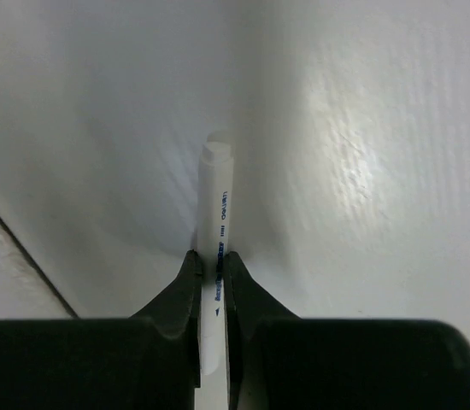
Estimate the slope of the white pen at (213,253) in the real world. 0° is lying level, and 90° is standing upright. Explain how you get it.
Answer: Ends: upper (215,142); lower (211,374)
Axis, lower to upper (right, down, forward): x=0.05, y=-0.89, z=-0.46
Up: x=-0.07, y=0.46, z=-0.88
Result: 0°.
